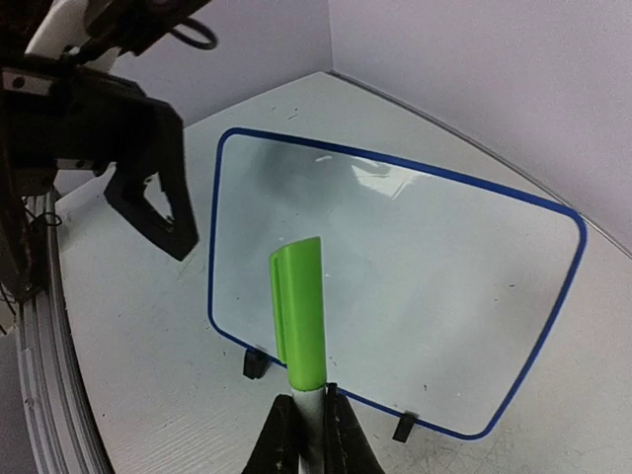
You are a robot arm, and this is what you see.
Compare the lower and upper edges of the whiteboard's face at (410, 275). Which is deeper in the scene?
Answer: the lower edge
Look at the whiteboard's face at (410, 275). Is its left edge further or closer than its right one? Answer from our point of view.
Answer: further
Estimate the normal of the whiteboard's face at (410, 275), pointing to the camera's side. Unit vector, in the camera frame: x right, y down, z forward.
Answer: x=-0.44, y=0.25, z=-0.86
